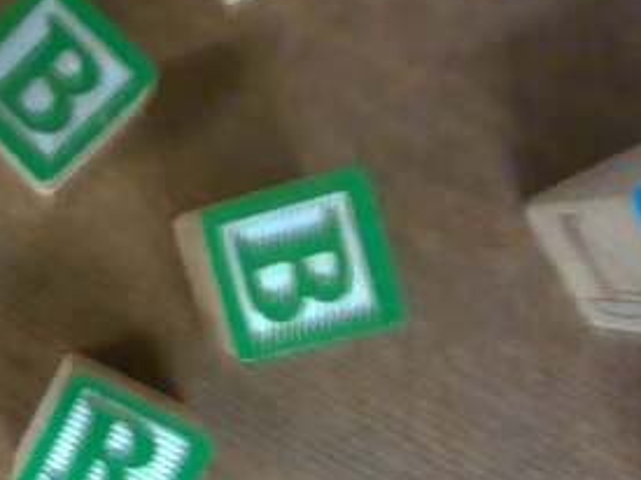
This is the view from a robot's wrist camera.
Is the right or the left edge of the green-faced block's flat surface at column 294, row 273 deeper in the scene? the right edge
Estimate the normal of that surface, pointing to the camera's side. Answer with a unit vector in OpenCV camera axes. (0.29, -0.02, -0.96)
